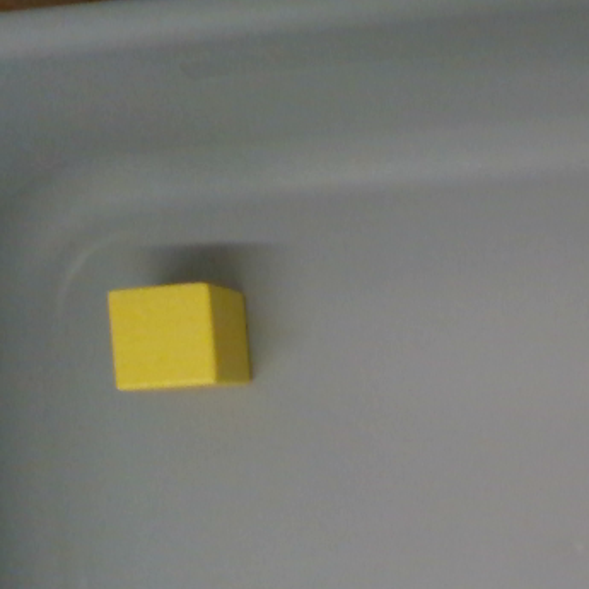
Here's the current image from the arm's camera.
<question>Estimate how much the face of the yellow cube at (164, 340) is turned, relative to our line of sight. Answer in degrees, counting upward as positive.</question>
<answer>4</answer>
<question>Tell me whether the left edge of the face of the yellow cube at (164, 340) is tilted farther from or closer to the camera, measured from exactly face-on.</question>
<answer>Farther from the camera.</answer>
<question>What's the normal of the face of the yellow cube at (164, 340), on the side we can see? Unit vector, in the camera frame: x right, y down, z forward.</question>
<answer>(-0.28, -0.12, -0.95)</answer>
